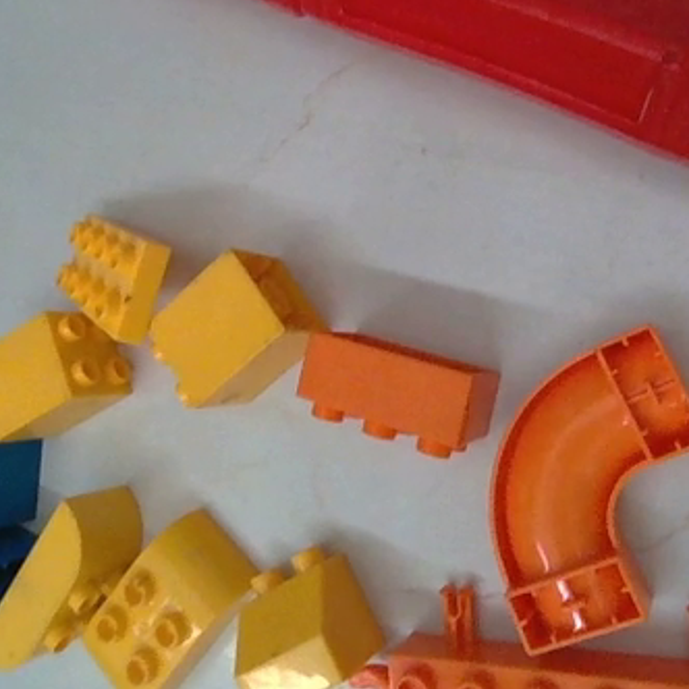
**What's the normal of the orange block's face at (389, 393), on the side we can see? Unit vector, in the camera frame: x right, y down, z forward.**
x=-0.40, y=0.00, z=-0.91

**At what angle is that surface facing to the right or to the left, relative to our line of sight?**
to the left by 21°

